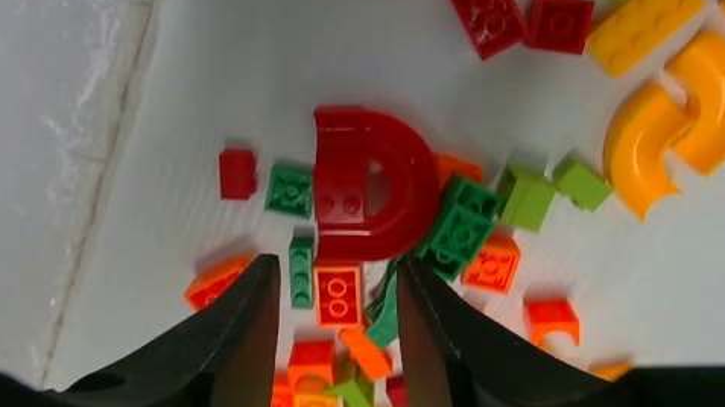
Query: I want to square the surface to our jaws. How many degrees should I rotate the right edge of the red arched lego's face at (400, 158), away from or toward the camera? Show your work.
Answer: Normal (right, down, forward): (-0.01, 0.14, -0.99)
Line between the fingertips: (1.00, -0.01, 0.03)
Result: turn it away from the camera by 3°
